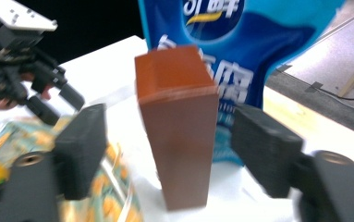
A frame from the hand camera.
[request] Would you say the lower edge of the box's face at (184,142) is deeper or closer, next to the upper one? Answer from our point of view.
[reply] Deeper
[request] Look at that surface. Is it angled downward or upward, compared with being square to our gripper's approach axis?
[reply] Downward
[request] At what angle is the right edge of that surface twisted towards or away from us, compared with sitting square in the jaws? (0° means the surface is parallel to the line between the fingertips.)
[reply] Away from us by 5°
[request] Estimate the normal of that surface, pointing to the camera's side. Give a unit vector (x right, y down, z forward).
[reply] x=0.16, y=0.69, z=-0.70
